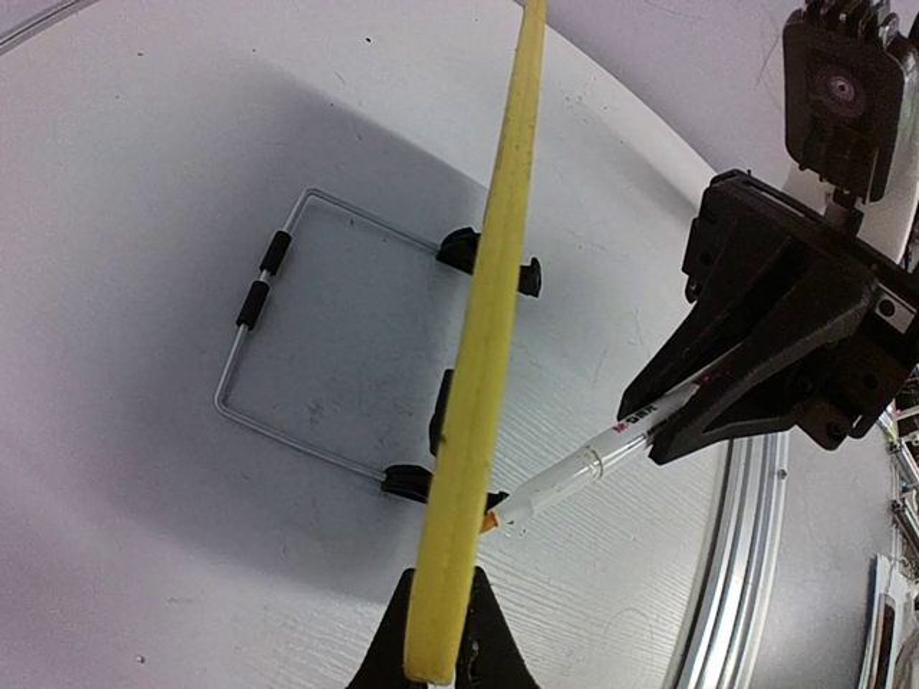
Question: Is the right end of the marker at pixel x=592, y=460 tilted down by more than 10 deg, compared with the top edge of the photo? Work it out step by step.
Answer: Ends: right x=698, y=385; left x=481, y=528
Result: no

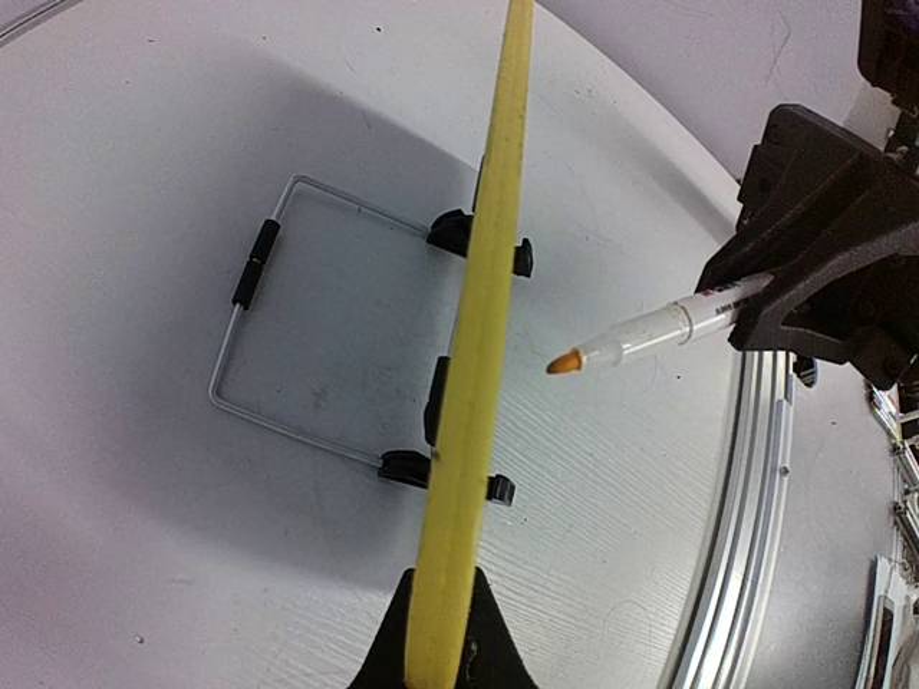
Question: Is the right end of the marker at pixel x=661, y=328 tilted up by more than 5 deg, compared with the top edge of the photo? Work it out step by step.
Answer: Ends: right x=774, y=281; left x=548, y=373
Result: yes

